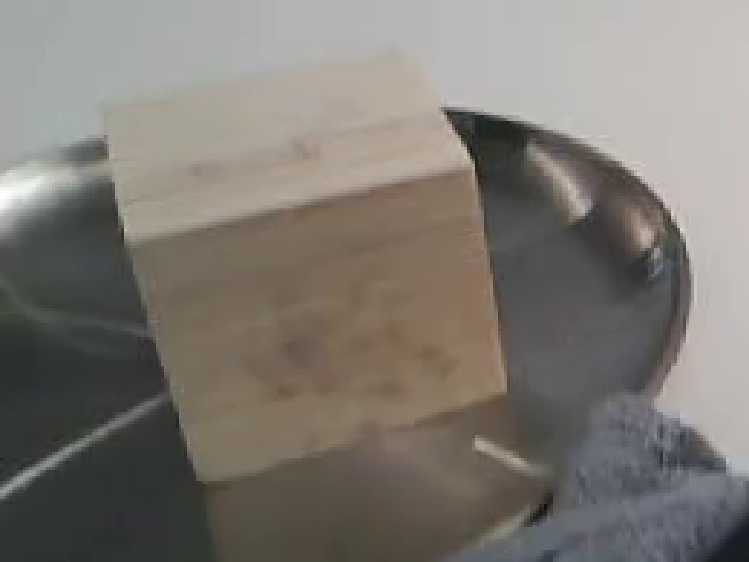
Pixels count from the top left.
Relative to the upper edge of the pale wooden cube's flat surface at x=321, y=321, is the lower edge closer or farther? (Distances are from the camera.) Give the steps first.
Normal (right, down, forward): (0.19, 0.49, -0.85)
Result: farther
